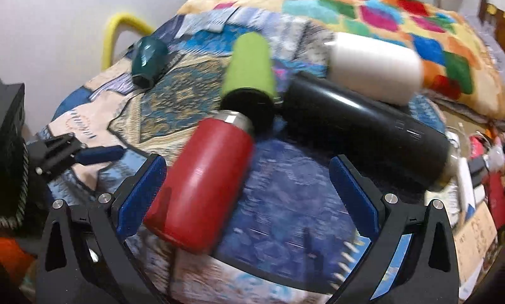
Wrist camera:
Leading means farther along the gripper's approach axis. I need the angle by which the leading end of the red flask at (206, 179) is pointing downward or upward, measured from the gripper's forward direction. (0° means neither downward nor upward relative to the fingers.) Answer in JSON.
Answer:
{"direction": "up", "degrees": 29}
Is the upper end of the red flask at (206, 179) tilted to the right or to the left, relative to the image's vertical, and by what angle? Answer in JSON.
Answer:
{"direction": "right", "degrees": 26}
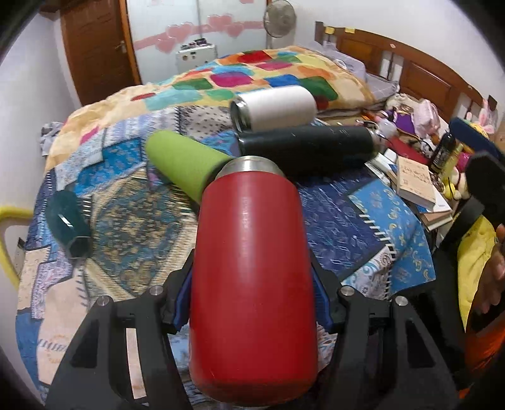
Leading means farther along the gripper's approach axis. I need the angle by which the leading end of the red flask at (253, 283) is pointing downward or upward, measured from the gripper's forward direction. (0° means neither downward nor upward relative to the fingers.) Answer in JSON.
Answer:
{"direction": "up", "degrees": 40}
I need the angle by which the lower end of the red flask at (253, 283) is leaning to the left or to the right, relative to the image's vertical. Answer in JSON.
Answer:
{"direction": "right", "degrees": 1}
